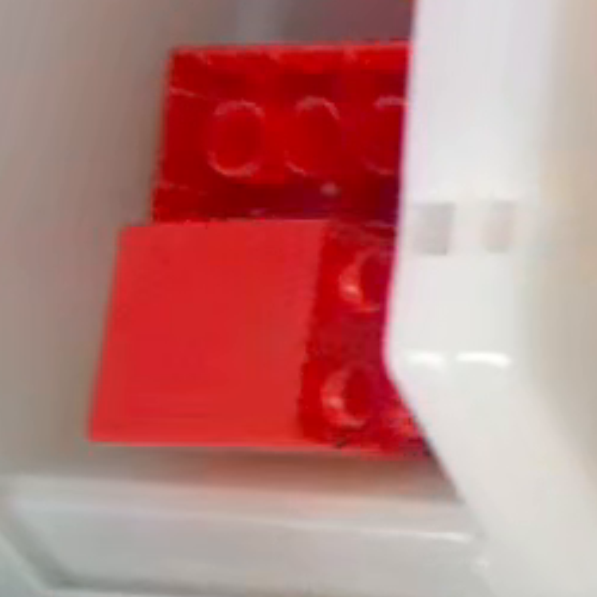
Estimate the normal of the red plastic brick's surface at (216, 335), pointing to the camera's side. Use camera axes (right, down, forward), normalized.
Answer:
(-0.61, -0.09, -0.79)
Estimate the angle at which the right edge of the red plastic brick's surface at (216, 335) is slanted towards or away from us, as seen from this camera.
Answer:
40° towards
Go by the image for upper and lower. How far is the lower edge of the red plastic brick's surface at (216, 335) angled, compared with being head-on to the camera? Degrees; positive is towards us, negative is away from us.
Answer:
6
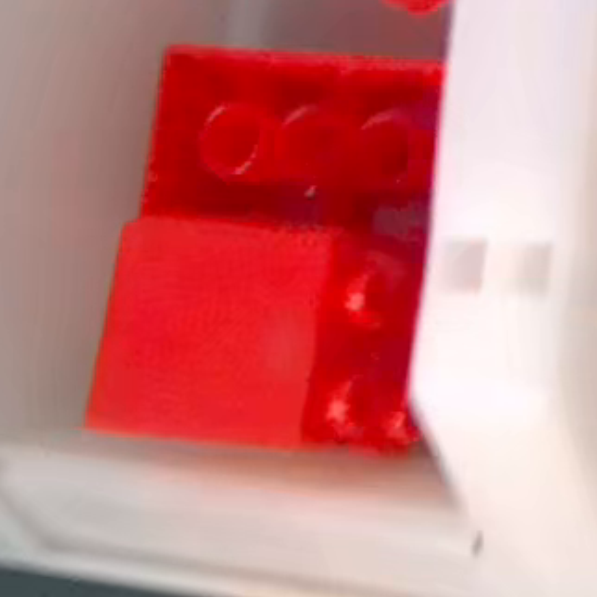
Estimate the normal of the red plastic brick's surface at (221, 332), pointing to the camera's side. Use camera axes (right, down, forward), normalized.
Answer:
(-0.59, -0.07, -0.80)
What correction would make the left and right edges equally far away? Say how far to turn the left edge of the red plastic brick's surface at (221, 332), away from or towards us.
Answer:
turn it 39° towards us
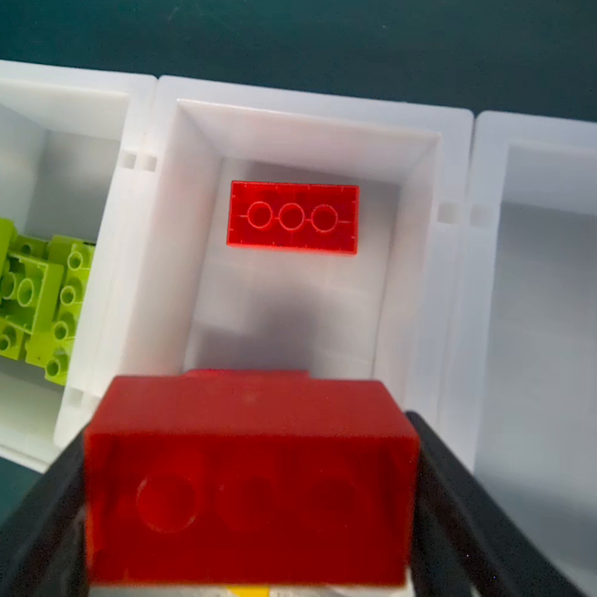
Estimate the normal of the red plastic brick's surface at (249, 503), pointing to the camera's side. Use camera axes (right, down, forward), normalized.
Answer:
(0.17, 0.20, -0.96)
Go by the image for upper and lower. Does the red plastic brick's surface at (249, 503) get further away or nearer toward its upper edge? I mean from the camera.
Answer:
nearer
